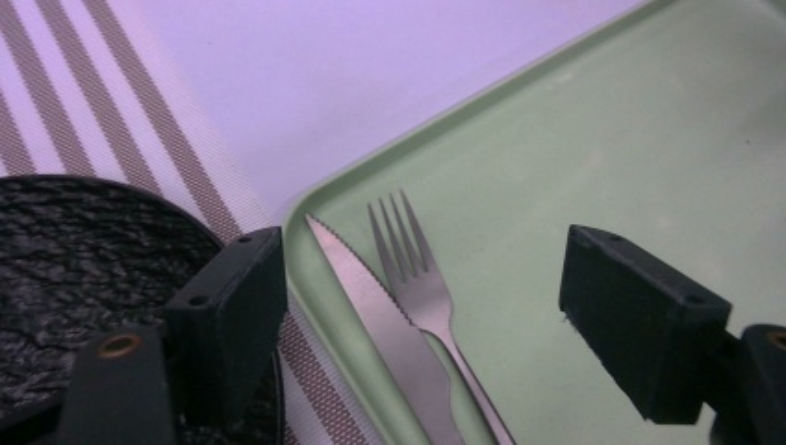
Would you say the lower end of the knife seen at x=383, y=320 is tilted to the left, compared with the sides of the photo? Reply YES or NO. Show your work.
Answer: Ends: lower x=462, y=442; upper x=313, y=212
Result: NO
